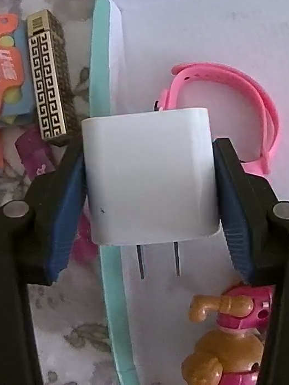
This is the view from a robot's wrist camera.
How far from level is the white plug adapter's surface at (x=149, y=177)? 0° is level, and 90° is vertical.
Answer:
17°
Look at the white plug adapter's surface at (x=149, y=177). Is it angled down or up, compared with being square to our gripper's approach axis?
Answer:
up
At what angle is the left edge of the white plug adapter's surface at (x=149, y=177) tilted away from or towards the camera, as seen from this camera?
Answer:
4° away from the camera
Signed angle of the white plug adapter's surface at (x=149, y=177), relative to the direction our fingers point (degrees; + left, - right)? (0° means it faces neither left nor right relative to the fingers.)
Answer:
5
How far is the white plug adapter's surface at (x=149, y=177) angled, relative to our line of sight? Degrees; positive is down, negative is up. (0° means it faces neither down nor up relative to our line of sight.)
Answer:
12
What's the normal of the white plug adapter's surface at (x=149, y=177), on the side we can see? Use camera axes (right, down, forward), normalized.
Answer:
[-0.08, 0.26, -0.96]
